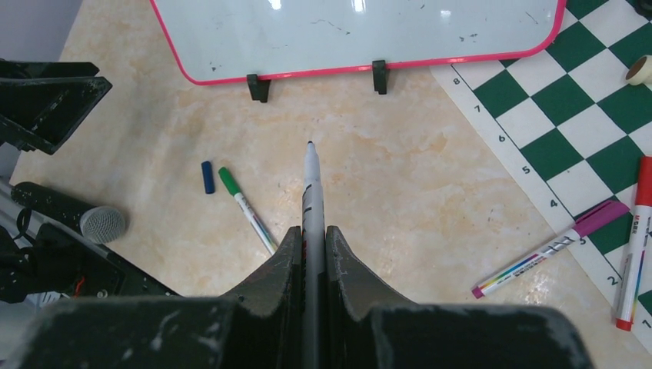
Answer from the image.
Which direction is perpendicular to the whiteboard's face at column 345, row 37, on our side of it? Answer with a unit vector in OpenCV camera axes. x=-0.33, y=0.59, z=-0.74
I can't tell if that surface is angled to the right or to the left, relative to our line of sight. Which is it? Left.
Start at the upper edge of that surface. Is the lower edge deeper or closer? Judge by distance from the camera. Deeper.
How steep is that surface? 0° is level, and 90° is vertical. 45°.
